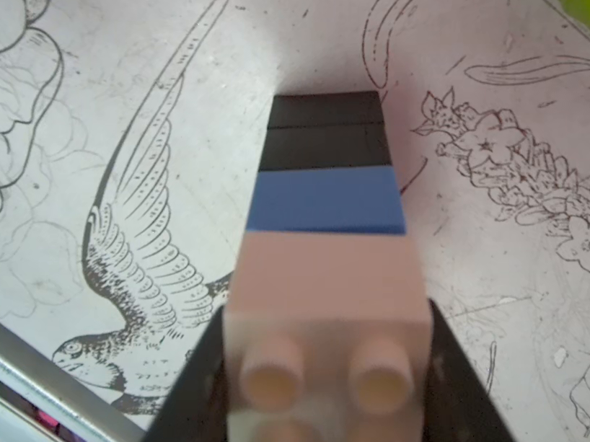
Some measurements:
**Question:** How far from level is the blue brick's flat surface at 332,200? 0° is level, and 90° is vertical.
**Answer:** 88 degrees

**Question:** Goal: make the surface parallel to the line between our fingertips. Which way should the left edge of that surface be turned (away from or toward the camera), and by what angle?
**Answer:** Turn it 1 degree away from the camera

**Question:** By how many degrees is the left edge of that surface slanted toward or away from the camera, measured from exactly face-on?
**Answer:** 3 degrees toward

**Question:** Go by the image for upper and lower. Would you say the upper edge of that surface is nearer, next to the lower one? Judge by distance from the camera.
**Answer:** No

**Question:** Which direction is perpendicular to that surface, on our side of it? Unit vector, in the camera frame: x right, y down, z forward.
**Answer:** x=-0.01, y=-0.81, z=-0.58

